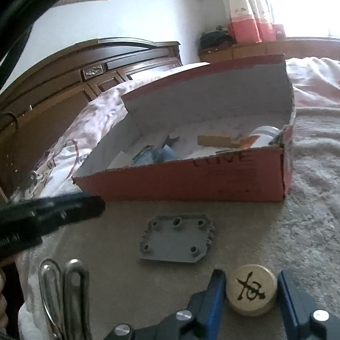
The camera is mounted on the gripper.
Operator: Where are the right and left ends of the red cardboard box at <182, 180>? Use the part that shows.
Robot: <290, 179> and <76, 191>
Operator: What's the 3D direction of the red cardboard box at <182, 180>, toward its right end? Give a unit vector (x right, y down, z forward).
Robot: x=0.80, y=-0.06, z=-0.59
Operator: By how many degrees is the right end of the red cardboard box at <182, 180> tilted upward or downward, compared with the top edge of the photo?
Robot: 3 degrees upward
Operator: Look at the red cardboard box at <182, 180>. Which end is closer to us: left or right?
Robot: the right end
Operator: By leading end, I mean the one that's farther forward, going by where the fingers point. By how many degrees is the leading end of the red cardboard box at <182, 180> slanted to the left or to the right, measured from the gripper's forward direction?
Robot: 75 degrees to the left
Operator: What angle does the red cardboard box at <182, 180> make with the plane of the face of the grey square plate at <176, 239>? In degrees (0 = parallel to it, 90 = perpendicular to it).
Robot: 0 degrees
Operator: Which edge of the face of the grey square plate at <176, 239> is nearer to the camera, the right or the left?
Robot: the right edge
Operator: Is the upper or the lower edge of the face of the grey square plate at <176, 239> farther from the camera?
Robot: the upper edge
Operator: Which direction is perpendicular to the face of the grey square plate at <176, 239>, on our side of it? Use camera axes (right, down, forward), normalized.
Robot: x=-0.45, y=-0.72, z=-0.53
